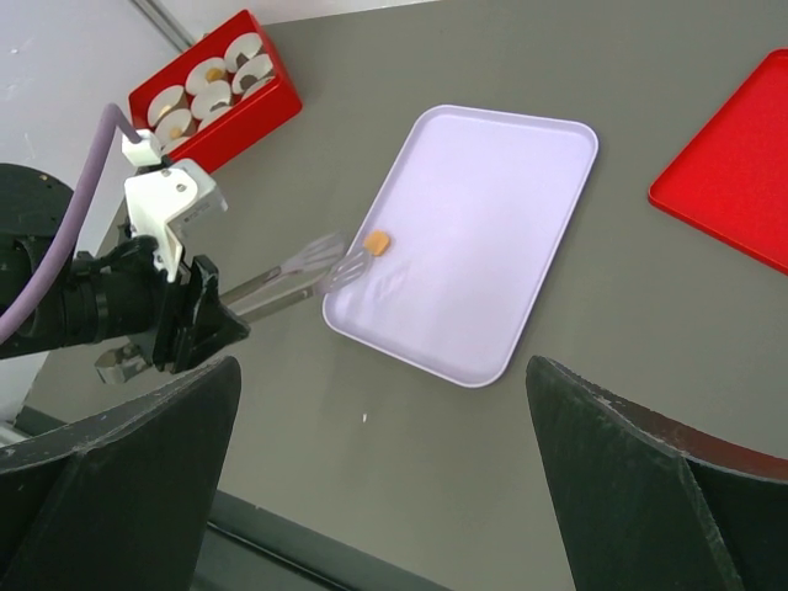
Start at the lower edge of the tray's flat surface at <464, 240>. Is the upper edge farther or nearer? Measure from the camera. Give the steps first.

Normal (right, down, forward): x=-0.36, y=-0.36, z=-0.86
Result: Farther

